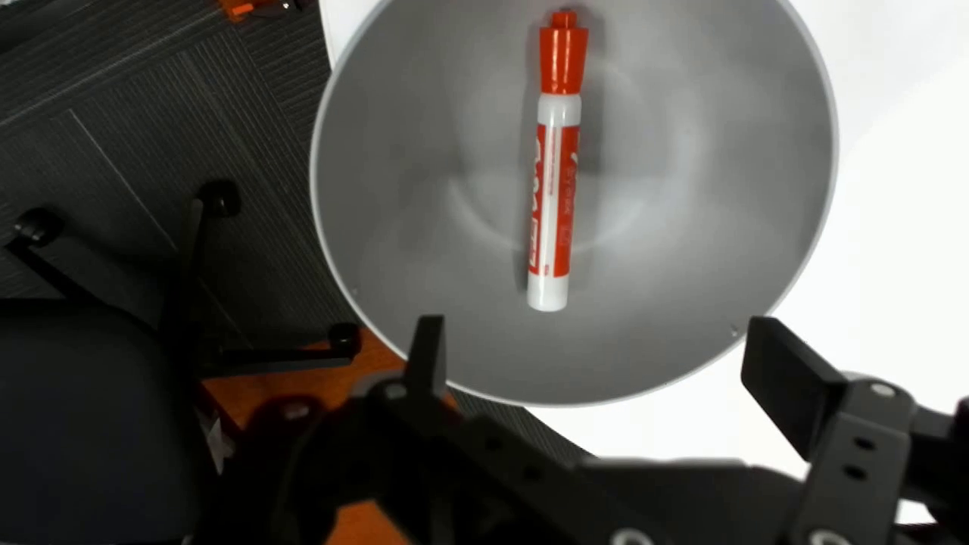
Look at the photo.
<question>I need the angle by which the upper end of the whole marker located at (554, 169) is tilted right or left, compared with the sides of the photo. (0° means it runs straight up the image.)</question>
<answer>4 degrees right</answer>
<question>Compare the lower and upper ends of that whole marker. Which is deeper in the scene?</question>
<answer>the lower end</answer>
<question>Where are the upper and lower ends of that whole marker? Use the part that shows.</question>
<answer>(565, 10) and (545, 311)</answer>
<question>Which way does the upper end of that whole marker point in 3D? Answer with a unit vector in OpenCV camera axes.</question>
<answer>x=0.01, y=-0.91, z=-0.42</answer>
